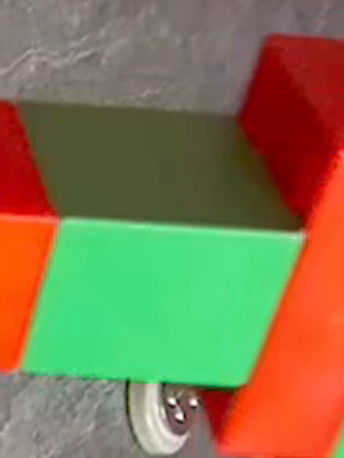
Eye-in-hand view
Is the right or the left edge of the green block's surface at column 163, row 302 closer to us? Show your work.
Normal (right, down, forward): (0.30, 0.57, -0.76)
Result: the left edge
